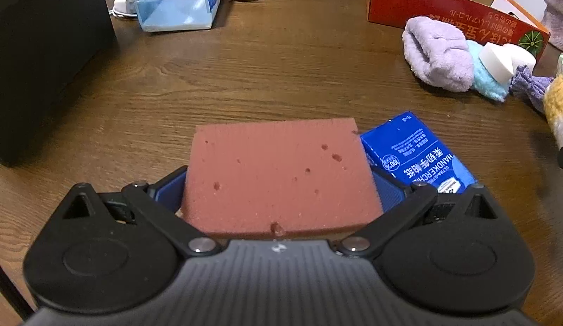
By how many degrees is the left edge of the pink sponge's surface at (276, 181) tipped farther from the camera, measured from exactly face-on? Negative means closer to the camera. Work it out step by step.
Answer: Normal (right, down, forward): x=-0.02, y=-0.57, z=-0.82
Result: 2
